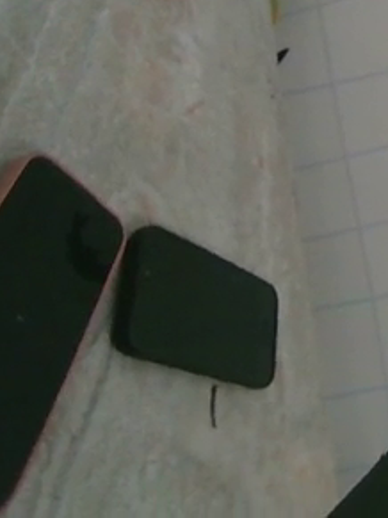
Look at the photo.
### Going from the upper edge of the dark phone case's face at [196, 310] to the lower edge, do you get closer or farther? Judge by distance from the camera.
closer

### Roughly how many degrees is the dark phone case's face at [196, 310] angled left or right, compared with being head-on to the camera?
55° right

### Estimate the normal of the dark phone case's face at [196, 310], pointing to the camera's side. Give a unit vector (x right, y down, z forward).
(0.81, -0.14, -0.56)

